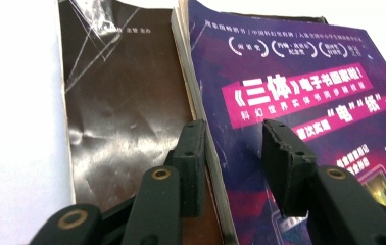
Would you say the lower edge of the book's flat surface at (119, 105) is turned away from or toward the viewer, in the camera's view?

toward the viewer

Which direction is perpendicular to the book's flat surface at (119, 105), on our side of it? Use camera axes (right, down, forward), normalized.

(0.32, -0.37, -0.87)

